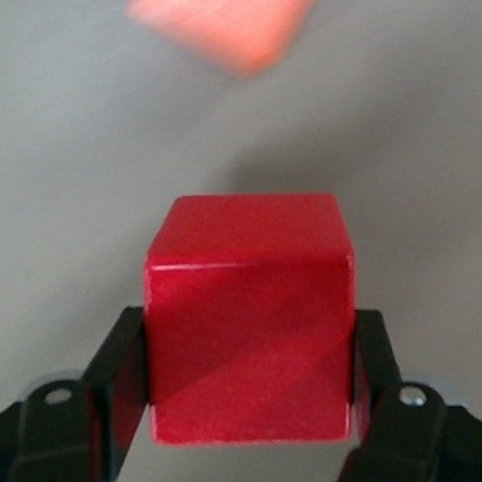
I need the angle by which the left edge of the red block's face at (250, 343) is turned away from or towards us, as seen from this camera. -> Away from us by 1 degree
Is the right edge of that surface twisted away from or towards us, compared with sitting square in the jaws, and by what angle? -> Away from us by 3 degrees
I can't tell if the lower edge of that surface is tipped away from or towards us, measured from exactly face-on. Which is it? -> Away from us
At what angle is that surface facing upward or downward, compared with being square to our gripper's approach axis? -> Downward by 2 degrees
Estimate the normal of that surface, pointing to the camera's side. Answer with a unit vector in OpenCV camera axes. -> x=-0.03, y=0.32, z=-0.95
